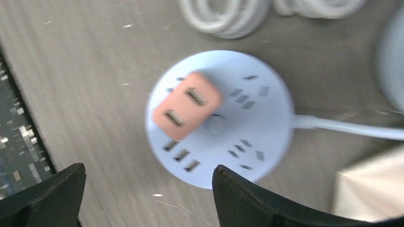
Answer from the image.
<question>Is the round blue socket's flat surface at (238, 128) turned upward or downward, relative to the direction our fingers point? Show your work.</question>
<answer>Normal (right, down, forward): x=-0.04, y=0.15, z=-0.99
Fingers: x=-0.13, y=-0.70, z=0.70
Result: upward</answer>
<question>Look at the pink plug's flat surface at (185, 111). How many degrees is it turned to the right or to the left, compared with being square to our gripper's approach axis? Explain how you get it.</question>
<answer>Normal (right, down, forward): x=0.02, y=0.10, z=-1.00
Fingers: x=-0.13, y=-0.70, z=0.70
Result: 13° to the left</answer>
